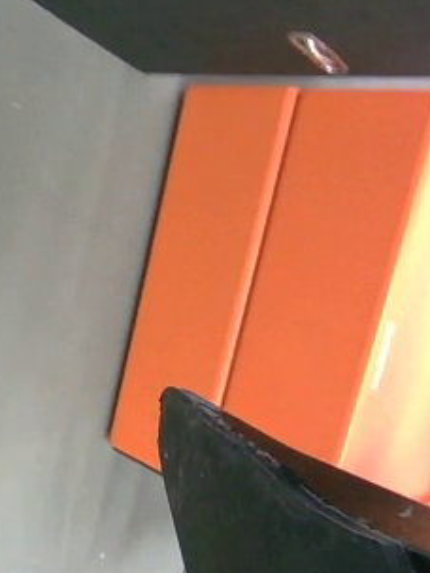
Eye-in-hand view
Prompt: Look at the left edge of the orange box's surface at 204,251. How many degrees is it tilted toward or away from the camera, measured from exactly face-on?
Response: 36° away from the camera

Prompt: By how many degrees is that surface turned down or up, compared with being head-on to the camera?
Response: 6° up

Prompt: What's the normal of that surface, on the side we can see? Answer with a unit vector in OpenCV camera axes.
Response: [-0.57, -0.05, -0.82]

